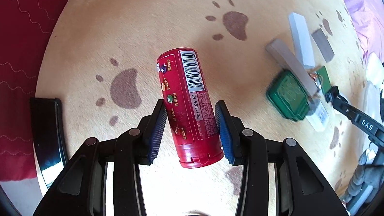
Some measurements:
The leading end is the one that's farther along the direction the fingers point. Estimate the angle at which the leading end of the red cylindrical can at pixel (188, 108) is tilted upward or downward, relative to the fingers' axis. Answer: 57 degrees upward
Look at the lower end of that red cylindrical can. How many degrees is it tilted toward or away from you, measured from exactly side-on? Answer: 1 degree toward me
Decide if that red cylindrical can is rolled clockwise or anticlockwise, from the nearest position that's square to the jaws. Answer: Anticlockwise
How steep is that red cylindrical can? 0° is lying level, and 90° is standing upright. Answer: 2 degrees
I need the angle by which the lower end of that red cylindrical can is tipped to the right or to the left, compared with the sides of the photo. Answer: 12 degrees to the right
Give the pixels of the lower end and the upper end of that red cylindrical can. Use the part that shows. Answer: (202, 166) and (176, 48)
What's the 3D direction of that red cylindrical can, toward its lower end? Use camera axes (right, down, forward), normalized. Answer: [0.21, 0.98, -0.01]
